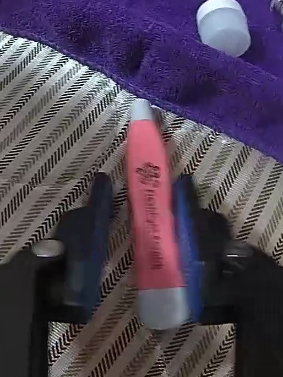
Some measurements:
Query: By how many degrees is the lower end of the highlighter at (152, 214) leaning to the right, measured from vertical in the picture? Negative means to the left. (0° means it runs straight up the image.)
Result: 6
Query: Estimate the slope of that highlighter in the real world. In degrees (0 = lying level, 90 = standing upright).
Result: 0 degrees
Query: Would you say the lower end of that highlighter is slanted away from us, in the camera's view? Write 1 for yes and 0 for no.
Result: 0
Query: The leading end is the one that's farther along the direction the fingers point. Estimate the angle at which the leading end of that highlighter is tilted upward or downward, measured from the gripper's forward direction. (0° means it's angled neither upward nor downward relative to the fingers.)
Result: upward by 42 degrees
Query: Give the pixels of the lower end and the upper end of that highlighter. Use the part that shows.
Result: (164, 329) and (140, 98)
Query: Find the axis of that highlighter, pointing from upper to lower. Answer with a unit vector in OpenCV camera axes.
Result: (0.09, 0.95, -0.31)
